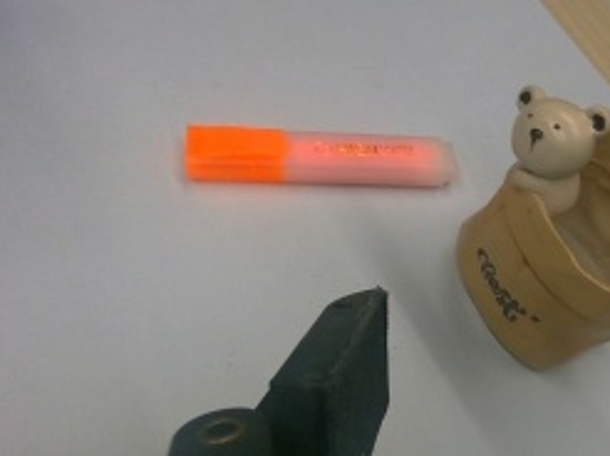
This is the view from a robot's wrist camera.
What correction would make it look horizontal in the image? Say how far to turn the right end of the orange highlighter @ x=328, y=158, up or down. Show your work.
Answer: Ends: right x=455, y=164; left x=185, y=153
Result: turn it up by 2 degrees
